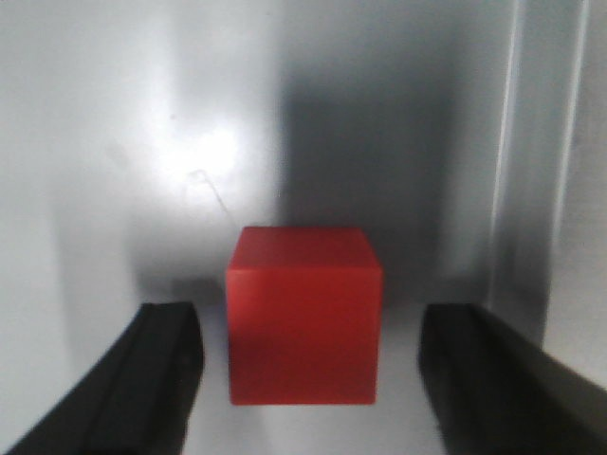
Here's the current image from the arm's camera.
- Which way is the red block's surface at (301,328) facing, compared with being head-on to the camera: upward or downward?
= Down.
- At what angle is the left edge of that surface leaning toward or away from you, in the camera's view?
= 0°.
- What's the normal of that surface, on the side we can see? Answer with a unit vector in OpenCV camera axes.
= x=0.00, y=0.21, z=-0.98
